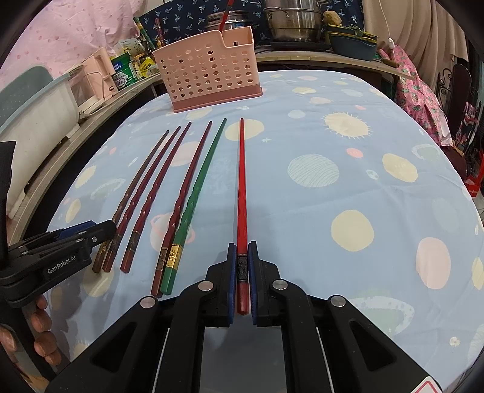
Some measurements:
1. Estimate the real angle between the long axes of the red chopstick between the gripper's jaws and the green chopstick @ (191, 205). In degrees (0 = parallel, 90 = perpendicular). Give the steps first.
Ends: lower (243, 314); upper (241, 118)
Axis, upper to lower (right, down, forward): (0.00, 0.72, -0.70)
Other ends: upper (225, 118); lower (164, 294)
Other axis, lower to upper: (0.12, -0.76, 0.64)
Result: 8°.
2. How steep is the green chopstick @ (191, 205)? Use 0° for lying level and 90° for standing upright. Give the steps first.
Ends: lower (164, 294); upper (225, 118)
Axis, upper to lower (right, down, forward): (-0.12, 0.76, -0.64)
Up: (-0.19, -0.64, -0.75)
Result: 1°.
